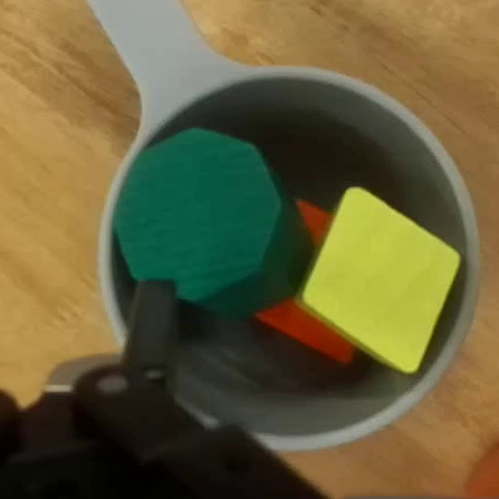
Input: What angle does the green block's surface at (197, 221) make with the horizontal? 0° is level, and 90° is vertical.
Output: 15°
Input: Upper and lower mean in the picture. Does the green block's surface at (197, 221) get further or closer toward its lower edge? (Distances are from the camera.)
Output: closer
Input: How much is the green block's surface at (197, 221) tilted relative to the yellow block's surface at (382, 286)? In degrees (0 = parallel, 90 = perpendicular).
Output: 13°
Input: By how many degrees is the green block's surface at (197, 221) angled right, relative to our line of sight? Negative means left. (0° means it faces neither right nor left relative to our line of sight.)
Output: -18
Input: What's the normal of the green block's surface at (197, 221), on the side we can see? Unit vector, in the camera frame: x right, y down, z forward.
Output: [-0.25, -0.13, -0.96]
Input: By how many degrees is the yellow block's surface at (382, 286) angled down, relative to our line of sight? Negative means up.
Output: -1
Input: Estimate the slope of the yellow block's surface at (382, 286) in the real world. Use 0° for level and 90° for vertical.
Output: 3°
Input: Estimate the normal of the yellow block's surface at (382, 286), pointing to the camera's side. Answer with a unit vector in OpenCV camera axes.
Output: [-0.04, -0.05, -1.00]
